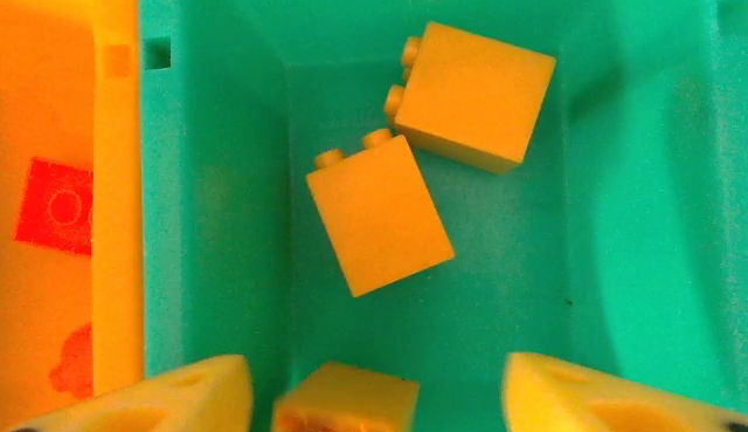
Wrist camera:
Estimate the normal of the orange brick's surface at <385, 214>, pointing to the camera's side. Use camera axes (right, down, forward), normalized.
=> (-0.07, -0.03, -1.00)
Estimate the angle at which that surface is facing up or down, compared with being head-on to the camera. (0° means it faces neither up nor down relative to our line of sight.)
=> 2 degrees up
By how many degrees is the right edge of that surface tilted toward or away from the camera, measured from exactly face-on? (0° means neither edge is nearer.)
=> 2 degrees toward
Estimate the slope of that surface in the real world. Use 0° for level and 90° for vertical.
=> 2 degrees
